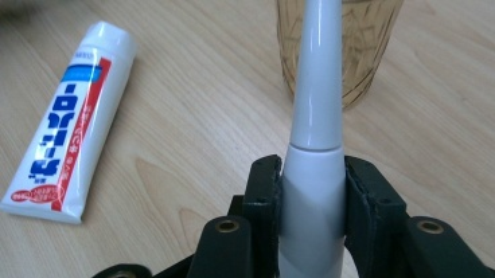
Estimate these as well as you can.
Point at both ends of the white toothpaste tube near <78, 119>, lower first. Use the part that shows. <38, 218> and <116, 26>
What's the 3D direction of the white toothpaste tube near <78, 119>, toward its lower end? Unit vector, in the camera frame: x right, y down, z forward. x=-0.23, y=0.93, z=-0.30
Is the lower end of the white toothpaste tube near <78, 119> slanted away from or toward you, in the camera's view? Toward.
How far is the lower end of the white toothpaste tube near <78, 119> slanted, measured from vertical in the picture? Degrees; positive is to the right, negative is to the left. -22
